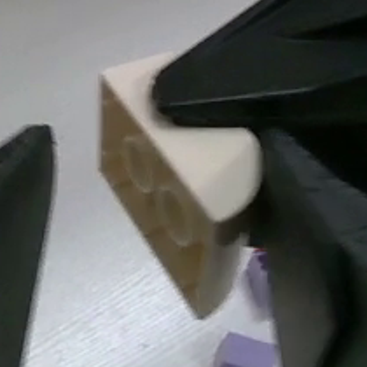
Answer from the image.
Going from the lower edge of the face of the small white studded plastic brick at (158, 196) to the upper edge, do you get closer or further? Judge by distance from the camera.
closer

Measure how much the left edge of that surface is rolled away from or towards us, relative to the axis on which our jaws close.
56 degrees away from us

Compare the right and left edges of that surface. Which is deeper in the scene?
the left edge

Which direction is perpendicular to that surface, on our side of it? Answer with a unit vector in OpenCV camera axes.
x=-0.82, y=0.34, z=-0.46

